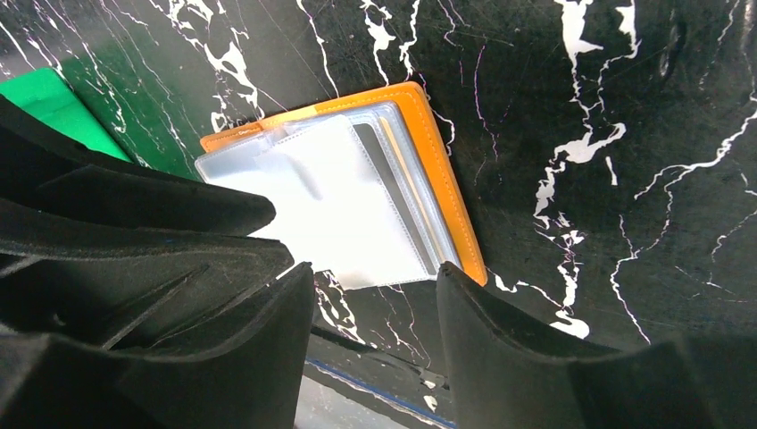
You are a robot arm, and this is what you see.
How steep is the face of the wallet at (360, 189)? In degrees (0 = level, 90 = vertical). 3 deg
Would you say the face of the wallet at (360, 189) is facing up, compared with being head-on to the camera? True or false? false
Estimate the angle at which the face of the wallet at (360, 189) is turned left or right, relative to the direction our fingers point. 29 deg left
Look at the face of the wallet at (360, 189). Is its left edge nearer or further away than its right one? further away
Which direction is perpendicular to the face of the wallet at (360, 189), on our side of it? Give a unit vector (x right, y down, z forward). (-0.47, 0.63, -0.62)
